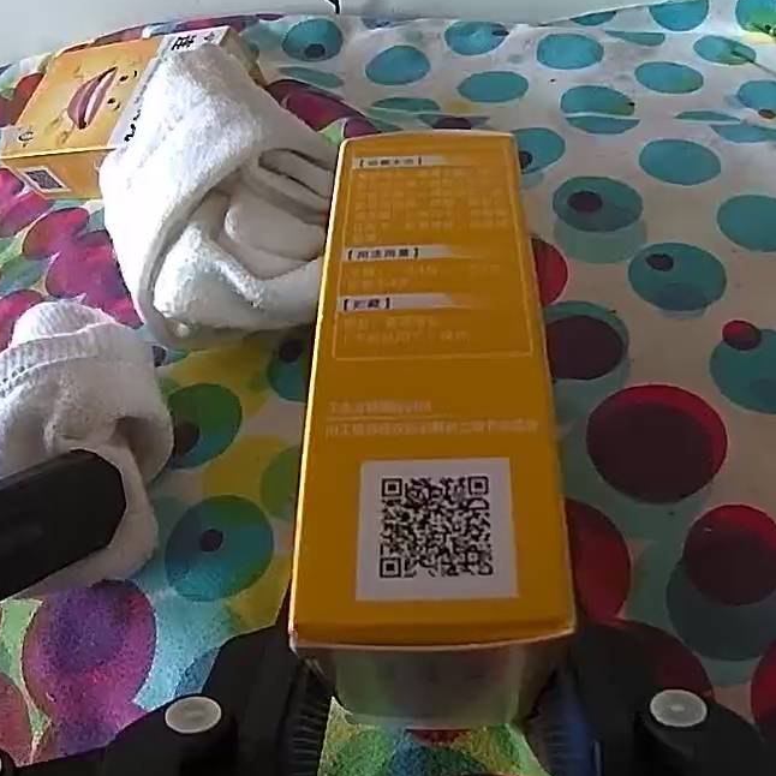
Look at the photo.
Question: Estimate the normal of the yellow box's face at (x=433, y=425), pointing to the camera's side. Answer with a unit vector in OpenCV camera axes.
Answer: [-0.07, -0.58, -0.81]

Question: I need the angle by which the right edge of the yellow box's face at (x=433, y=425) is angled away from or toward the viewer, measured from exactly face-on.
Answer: 1° toward.

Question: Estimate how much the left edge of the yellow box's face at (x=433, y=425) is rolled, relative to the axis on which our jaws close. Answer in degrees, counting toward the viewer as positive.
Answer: -1

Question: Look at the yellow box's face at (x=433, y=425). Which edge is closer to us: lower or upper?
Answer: Lower.

